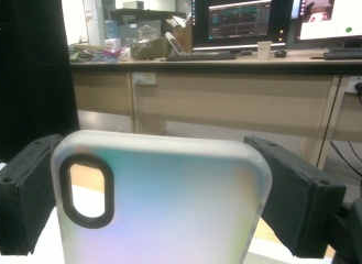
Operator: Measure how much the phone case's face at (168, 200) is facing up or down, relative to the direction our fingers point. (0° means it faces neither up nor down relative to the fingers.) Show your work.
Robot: Normal (right, down, forward): x=0.11, y=0.35, z=-0.93
Fingers: x=-0.21, y=-0.31, z=0.93
Result: Down by 3°
